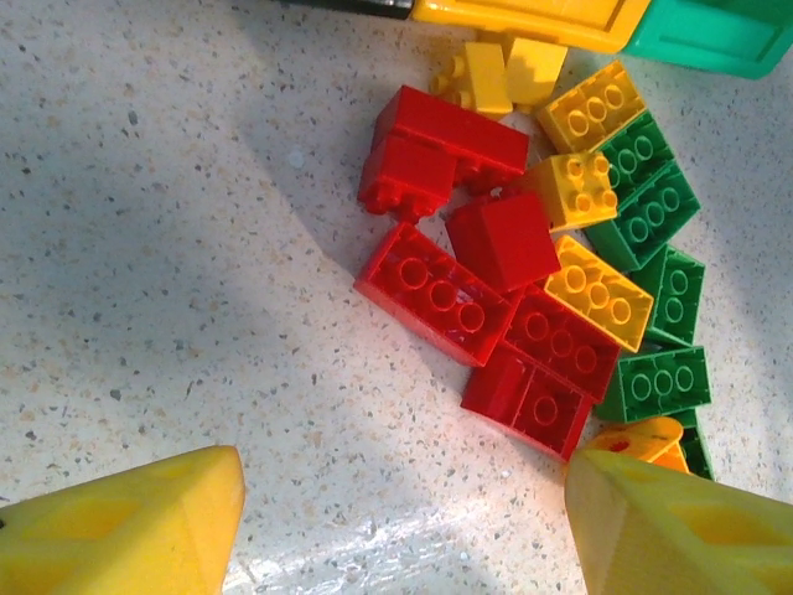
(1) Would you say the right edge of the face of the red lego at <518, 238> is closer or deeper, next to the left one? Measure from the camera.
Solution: deeper
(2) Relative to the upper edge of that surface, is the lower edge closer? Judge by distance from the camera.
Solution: yep
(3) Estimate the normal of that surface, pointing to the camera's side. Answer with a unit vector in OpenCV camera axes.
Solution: (0.36, -0.10, -0.93)
